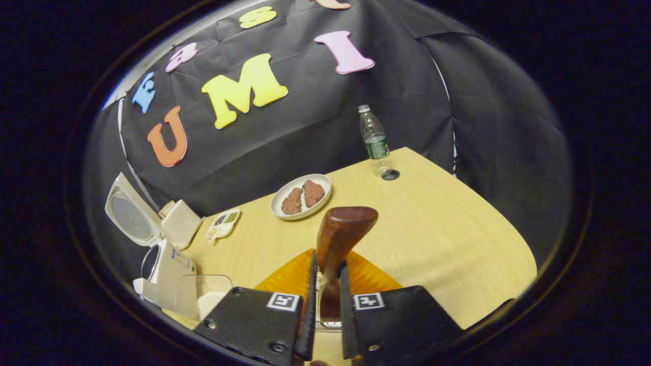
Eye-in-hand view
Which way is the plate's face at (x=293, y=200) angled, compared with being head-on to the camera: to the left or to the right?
left
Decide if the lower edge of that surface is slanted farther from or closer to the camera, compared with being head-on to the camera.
closer
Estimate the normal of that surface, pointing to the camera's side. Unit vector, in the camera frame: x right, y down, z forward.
x=-0.39, y=-0.76, z=-0.52
